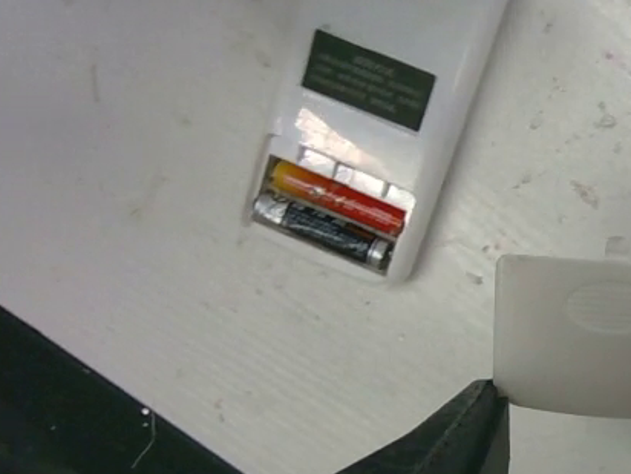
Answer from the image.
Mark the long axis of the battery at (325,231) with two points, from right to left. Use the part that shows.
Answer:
(389,258) and (254,201)
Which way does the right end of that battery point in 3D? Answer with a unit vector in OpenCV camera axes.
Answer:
(0.86, 0.37, -0.35)
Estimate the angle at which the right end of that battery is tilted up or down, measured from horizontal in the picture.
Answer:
down by 23°
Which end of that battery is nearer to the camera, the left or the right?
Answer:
the right end
